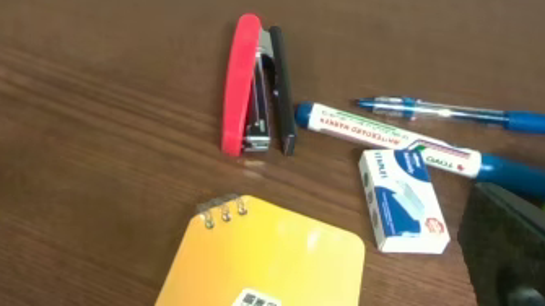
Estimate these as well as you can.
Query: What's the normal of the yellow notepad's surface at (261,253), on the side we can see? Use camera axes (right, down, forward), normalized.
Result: (0.13, -0.58, -0.80)
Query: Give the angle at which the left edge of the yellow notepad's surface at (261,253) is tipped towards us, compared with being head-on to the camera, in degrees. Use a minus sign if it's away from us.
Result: 8
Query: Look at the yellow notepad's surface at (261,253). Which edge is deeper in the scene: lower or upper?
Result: The upper edge
